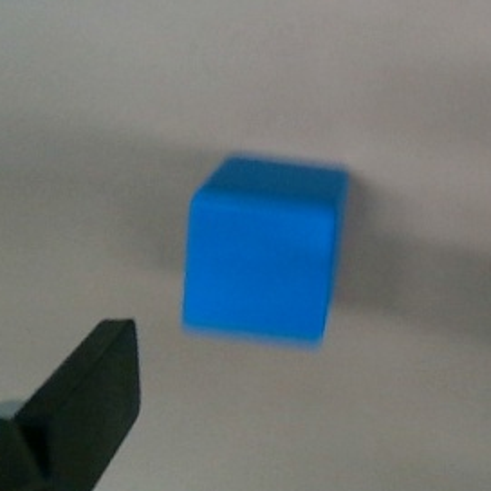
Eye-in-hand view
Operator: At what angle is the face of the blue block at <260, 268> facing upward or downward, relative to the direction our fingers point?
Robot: 5° down.
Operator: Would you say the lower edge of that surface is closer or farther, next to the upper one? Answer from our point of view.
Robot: Farther.
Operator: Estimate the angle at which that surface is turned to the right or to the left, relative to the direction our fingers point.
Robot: 0°.
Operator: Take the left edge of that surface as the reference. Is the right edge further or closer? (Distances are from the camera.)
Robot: Closer.
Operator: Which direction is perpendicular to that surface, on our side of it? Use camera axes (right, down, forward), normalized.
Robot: (-0.19, 0.41, -0.89)
